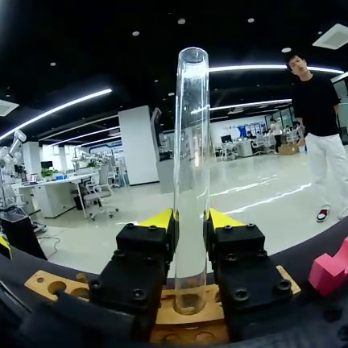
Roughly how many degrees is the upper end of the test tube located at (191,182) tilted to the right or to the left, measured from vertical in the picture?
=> Right by 1 deg.
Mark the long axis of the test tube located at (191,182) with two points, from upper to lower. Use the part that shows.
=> (194,47) and (191,314)
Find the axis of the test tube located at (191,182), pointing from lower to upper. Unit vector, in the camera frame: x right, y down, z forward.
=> (0.02, -1.00, -0.05)
